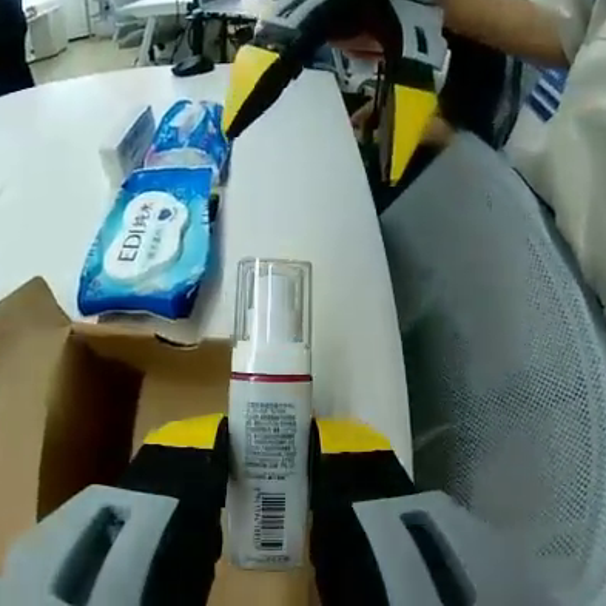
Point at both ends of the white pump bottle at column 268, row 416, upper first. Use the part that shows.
column 268, row 258 and column 269, row 569
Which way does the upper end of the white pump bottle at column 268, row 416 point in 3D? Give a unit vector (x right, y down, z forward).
x=-0.03, y=-0.97, z=0.25
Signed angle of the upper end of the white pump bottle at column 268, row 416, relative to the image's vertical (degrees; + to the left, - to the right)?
0
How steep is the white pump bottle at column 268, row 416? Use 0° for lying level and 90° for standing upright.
14 degrees
